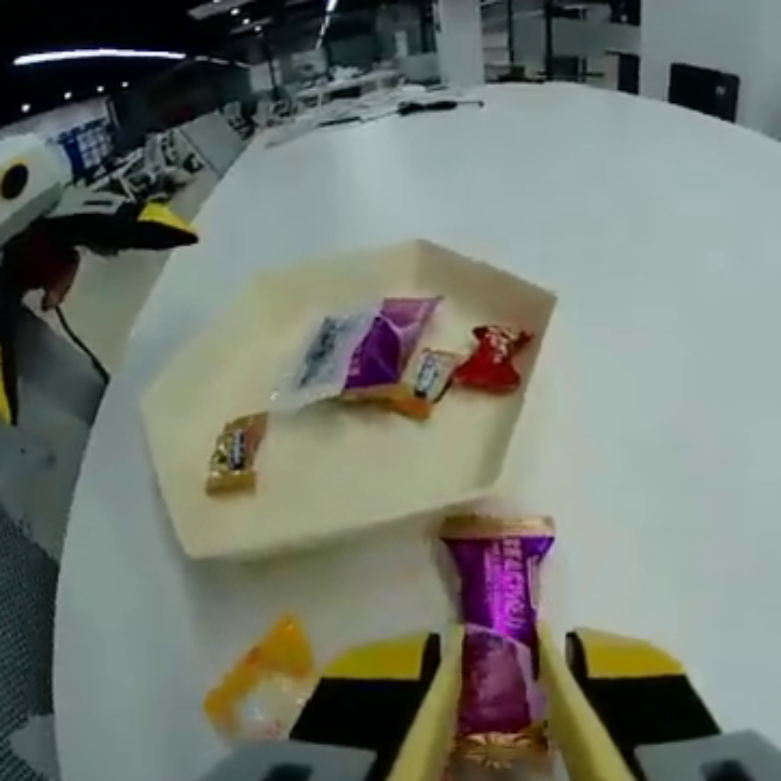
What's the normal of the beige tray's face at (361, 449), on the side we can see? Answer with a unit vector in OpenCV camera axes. x=-0.22, y=-0.70, z=-0.68
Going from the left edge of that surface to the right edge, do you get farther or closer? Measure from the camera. closer
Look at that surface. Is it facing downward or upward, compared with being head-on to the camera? up
